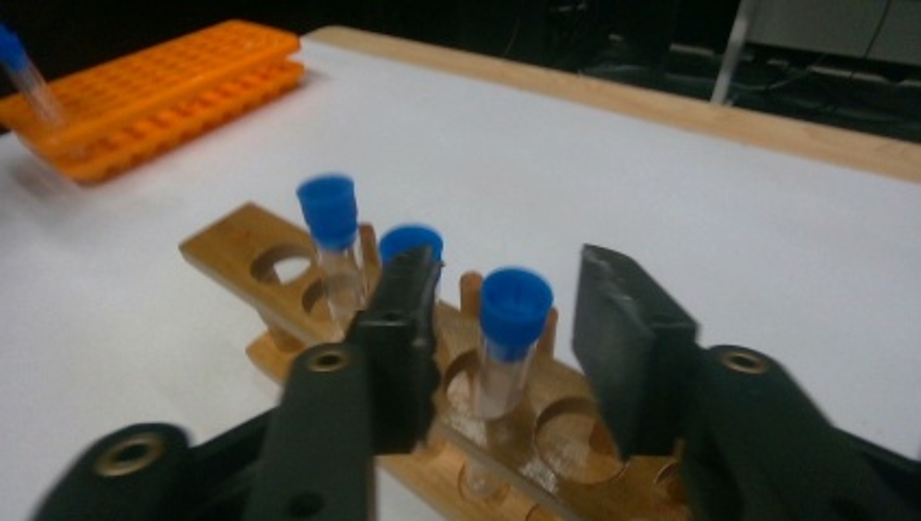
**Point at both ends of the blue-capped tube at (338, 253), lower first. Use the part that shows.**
(352, 331) and (324, 175)

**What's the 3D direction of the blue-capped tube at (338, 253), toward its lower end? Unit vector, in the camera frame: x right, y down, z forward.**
[-0.02, 0.79, 0.61]

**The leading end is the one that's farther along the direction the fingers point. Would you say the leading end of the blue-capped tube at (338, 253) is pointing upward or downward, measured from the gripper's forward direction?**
downward

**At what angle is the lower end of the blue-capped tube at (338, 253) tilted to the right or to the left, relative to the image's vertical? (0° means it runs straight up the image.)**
to the right by 10 degrees

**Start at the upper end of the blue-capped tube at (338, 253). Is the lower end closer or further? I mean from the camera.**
further

